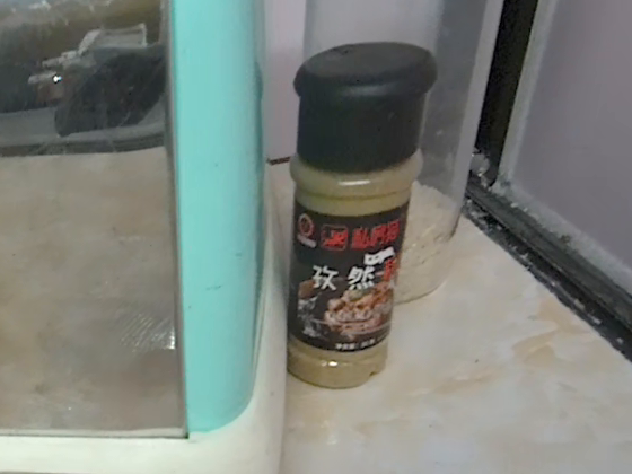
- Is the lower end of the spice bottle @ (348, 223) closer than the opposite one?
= No
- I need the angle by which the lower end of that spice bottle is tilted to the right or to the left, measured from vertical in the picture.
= To the left by 5°
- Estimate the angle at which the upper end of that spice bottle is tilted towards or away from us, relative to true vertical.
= Away from us by 7°
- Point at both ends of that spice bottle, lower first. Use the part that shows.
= (335, 387) and (363, 43)
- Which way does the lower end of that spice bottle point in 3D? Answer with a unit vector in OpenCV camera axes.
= [-0.02, 0.93, 0.36]
